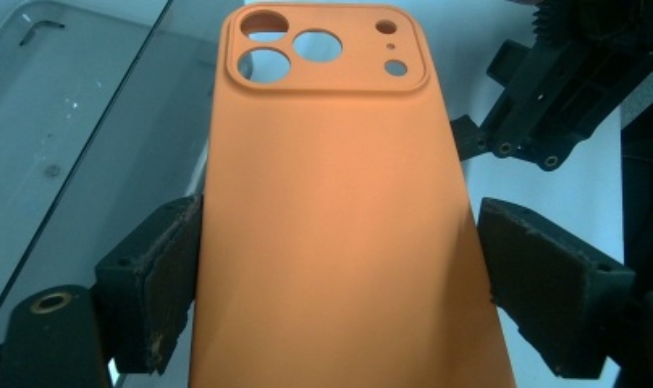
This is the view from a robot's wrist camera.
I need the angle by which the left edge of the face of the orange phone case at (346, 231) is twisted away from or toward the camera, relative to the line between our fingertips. toward by 4°
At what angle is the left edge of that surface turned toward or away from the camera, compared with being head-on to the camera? toward by 10°
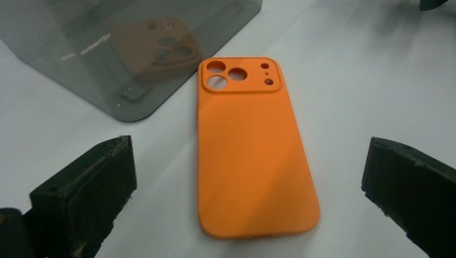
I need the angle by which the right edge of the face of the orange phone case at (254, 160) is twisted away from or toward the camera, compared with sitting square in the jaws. away by 3°
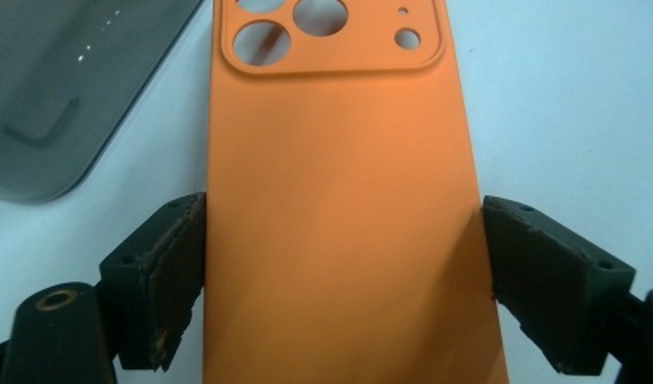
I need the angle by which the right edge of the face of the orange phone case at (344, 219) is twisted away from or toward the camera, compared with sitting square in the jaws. away by 1°
